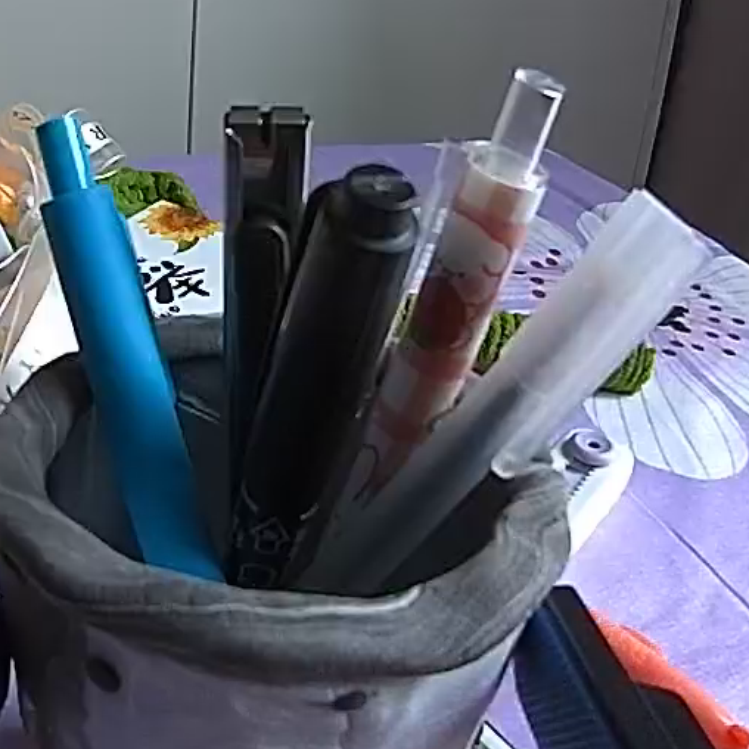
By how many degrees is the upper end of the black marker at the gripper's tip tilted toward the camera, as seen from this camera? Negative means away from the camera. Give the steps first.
Ends: upper (379, 163); lower (258, 590)
Axis, lower to upper (right, down, forward): [0.26, -0.78, -0.57]
Result: 38
